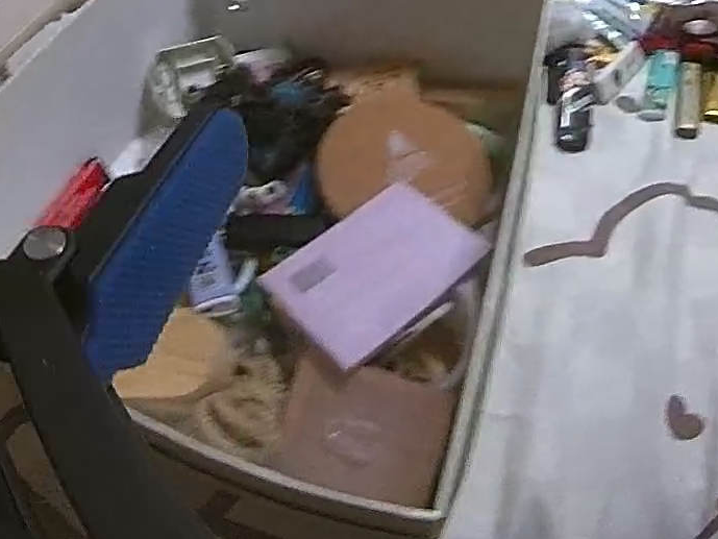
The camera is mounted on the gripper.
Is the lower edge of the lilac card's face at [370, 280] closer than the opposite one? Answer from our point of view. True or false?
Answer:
true
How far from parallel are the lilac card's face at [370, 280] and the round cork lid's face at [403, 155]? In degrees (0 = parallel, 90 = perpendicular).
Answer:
14°
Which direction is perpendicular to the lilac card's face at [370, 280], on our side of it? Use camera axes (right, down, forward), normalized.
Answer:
x=-0.12, y=-0.50, z=-0.86
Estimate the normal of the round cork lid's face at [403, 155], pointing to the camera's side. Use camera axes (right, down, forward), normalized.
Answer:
x=0.06, y=-0.35, z=-0.94
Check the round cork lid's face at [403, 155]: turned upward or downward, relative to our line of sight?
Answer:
up
